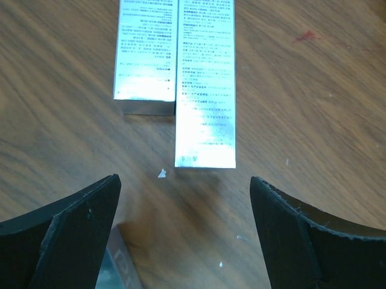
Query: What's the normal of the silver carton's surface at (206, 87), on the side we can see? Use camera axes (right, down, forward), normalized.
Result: (0.09, -0.16, -0.98)
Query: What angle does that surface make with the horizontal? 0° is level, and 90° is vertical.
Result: 0°.
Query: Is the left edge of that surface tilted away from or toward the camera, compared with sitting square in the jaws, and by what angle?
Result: Toward the camera by 5°.
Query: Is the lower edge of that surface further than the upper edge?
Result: No.
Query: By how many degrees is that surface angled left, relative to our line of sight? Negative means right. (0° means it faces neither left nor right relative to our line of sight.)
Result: -9
